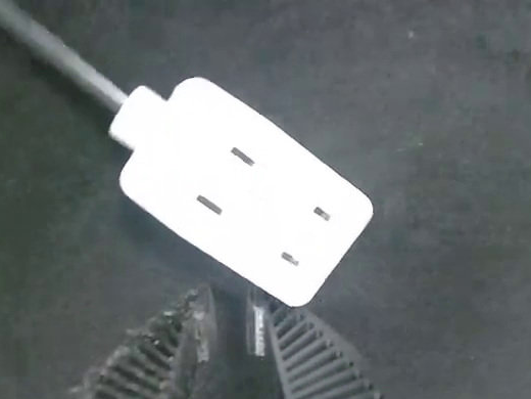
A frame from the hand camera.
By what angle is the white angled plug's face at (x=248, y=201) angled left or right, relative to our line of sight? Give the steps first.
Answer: Normal (right, down, forward): [0.15, 0.09, -0.99]
Result: 6° right.
